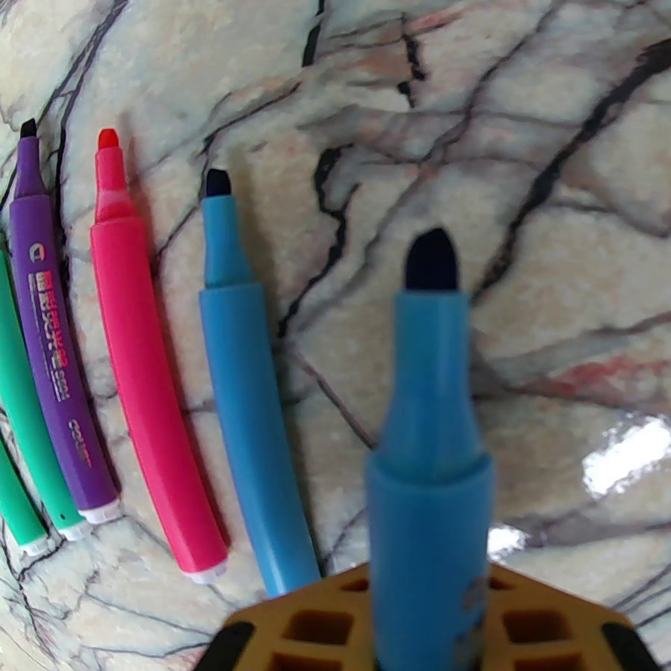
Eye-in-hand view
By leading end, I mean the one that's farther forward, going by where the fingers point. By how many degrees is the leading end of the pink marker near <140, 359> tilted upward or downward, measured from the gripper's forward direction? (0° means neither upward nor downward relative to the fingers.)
67° upward.

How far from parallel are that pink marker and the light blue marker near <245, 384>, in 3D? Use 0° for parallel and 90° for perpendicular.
3°.

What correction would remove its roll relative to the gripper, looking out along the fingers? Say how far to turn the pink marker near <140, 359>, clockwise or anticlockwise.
Turn it 11° clockwise.

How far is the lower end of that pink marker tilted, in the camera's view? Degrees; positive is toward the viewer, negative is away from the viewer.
-6

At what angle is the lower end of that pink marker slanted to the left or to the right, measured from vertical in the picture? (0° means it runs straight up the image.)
13° to the right.

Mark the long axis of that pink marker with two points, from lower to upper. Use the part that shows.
<215, 580> and <110, 128>

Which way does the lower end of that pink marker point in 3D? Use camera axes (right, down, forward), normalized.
x=0.20, y=0.97, z=0.12

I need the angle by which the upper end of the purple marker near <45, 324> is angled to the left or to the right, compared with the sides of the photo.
11° to the left.

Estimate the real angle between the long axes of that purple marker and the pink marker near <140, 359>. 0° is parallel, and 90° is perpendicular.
1°.

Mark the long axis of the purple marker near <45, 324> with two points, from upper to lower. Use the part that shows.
<27, 120> and <107, 520>

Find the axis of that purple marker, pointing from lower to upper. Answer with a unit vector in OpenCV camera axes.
x=-0.21, y=-0.97, z=-0.12

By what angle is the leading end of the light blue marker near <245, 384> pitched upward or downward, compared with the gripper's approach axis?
66° upward.

